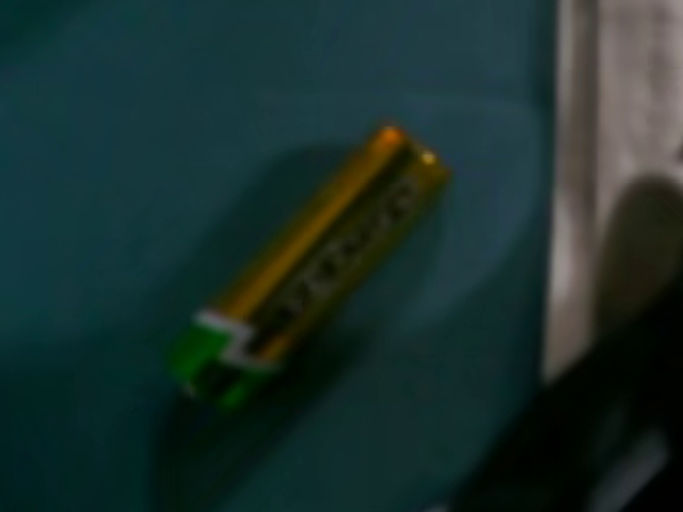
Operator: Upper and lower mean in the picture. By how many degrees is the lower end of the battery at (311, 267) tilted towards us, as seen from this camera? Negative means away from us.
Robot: 2
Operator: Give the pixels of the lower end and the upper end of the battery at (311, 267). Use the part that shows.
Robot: (188, 395) and (426, 147)
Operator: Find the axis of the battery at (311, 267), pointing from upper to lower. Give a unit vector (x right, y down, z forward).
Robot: [-0.66, 0.75, -0.06]
